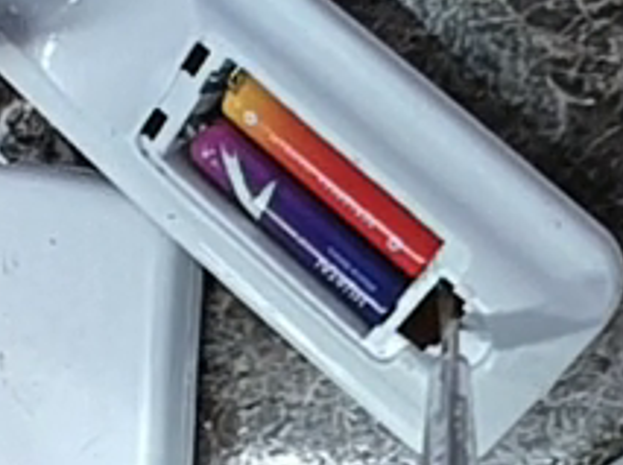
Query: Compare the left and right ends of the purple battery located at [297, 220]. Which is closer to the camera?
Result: the right end
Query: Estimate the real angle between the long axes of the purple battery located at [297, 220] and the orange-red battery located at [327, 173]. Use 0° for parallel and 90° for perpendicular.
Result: 1 deg
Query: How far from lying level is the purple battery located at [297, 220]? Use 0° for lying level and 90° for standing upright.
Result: 6 deg
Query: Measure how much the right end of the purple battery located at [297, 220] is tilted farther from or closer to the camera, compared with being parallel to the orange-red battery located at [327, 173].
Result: 1 deg farther from the camera
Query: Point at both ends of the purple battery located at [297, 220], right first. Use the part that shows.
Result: [395, 308] and [200, 132]
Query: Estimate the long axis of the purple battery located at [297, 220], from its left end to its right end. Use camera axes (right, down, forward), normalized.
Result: (0.73, 0.66, -0.18)
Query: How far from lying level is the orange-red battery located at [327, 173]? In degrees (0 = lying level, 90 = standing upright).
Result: 6 deg
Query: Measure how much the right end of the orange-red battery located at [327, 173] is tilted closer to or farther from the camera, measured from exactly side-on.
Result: 13 deg closer to the camera
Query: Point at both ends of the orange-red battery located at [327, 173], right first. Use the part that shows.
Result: [429, 262] and [226, 84]
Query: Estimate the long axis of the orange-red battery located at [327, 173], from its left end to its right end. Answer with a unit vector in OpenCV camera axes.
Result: (0.73, 0.65, -0.19)
